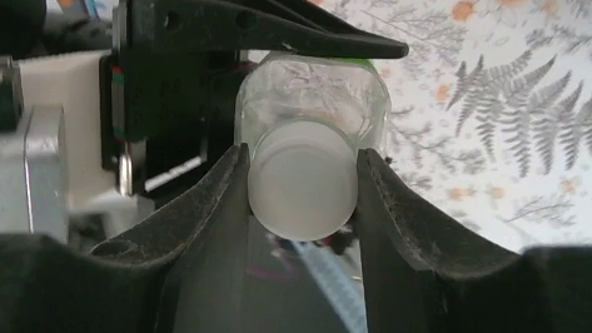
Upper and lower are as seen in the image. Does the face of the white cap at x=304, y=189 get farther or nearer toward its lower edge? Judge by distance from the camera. farther
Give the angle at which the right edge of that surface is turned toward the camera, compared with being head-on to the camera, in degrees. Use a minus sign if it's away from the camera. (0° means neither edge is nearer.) -4
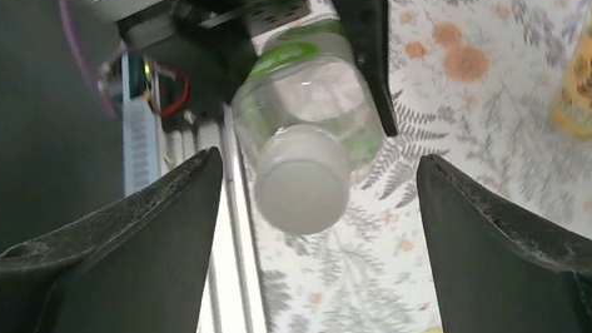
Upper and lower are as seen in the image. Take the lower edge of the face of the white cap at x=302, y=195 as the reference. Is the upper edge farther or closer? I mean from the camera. closer
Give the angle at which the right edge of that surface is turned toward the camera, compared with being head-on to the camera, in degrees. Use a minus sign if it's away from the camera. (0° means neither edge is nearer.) 2
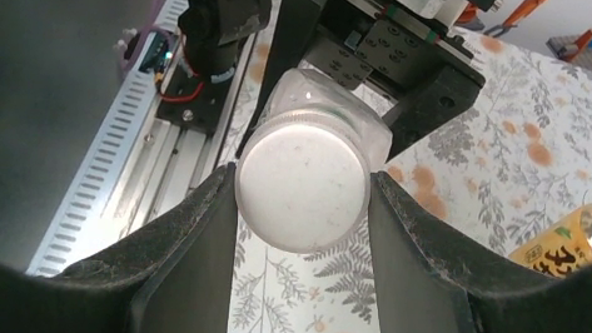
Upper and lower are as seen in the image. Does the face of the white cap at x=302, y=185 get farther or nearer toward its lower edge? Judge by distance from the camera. farther
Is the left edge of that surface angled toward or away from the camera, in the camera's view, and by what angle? 3 degrees away
